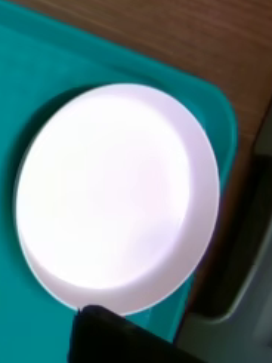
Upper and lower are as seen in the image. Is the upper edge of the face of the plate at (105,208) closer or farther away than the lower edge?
closer
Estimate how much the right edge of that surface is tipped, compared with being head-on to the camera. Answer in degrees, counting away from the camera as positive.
39
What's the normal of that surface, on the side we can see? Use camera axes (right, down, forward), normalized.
x=0.66, y=0.12, z=-0.74
